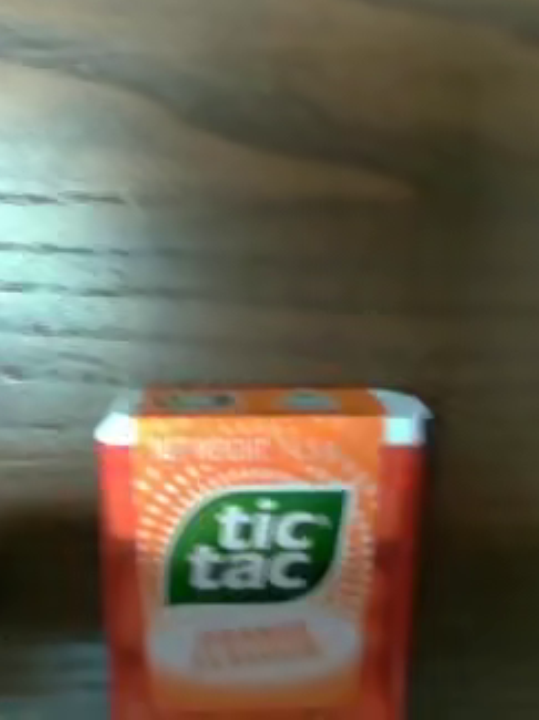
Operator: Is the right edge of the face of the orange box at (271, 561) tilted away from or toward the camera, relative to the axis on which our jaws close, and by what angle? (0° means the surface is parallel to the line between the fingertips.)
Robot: 8° away.
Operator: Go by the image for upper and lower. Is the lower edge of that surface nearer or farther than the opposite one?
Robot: Farther.
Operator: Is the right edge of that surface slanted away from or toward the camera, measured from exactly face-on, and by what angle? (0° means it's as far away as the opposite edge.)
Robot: 6° away.
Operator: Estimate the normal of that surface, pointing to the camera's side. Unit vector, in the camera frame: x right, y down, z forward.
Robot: x=0.10, y=0.18, z=-0.98
